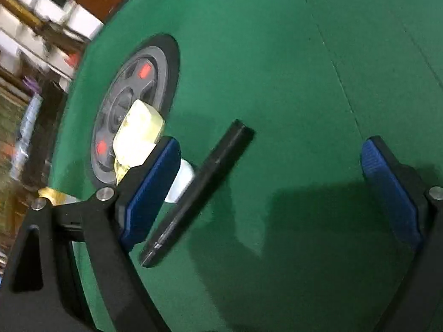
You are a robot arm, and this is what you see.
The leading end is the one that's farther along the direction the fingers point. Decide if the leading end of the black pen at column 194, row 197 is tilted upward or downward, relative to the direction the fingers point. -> Upward
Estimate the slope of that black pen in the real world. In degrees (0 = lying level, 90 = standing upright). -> 1 deg
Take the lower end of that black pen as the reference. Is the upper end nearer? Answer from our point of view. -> Yes
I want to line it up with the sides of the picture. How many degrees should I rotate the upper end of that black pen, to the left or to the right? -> Turn it 36 deg to the left
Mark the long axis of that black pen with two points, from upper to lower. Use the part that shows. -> column 246, row 124 and column 143, row 267
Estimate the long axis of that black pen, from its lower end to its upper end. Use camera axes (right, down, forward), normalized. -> (0.55, -0.78, -0.31)
